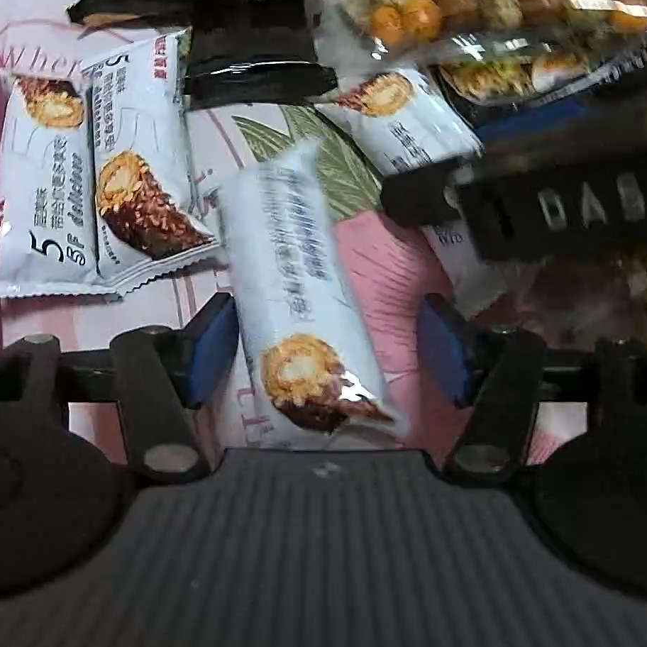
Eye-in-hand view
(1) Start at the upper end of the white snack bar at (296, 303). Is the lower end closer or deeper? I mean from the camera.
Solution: closer
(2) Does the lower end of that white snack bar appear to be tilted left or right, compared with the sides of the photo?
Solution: right
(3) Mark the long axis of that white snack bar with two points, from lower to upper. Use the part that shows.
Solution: (335, 453) and (260, 151)
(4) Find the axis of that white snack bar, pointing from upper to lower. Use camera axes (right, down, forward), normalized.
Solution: x=0.24, y=0.91, z=-0.35
